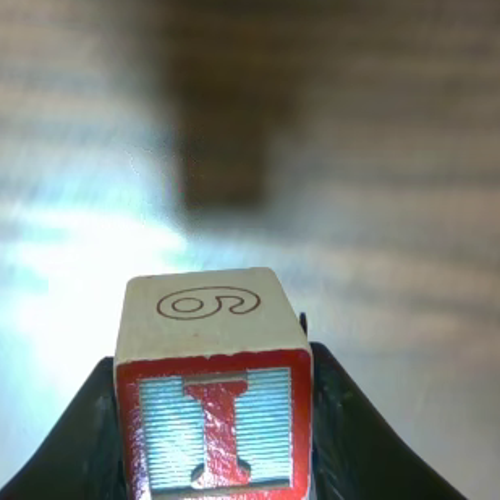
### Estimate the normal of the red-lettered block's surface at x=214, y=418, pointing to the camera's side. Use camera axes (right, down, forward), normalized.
(0.16, 0.26, -0.95)

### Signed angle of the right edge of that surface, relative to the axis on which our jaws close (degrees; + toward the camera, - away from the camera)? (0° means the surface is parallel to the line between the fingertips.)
-4

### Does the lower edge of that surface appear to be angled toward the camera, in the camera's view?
No.

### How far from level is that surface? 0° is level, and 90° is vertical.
11°.

